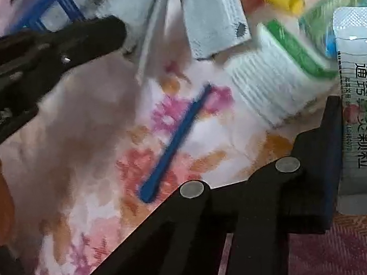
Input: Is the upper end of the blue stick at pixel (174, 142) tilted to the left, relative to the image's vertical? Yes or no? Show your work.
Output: Ends: upper (210, 84); lower (143, 201)
Result: no
